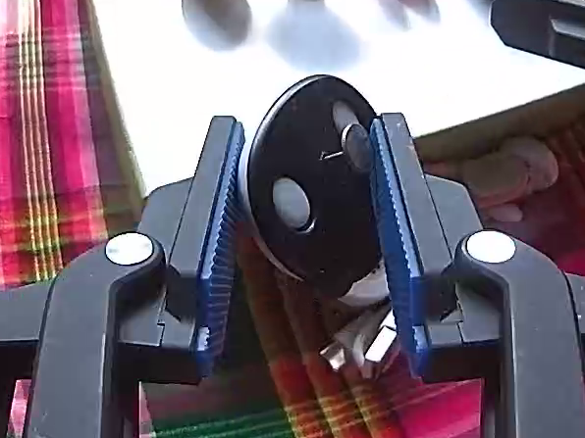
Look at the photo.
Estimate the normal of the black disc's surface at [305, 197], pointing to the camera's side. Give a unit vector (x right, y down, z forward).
(0.46, 0.03, -0.89)
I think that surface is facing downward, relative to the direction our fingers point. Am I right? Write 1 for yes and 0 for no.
0
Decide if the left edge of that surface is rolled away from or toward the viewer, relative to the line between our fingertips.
toward
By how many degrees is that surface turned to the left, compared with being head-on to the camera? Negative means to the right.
-28
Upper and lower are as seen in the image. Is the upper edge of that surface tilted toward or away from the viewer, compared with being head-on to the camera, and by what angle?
0 degrees
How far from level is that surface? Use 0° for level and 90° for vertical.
28 degrees
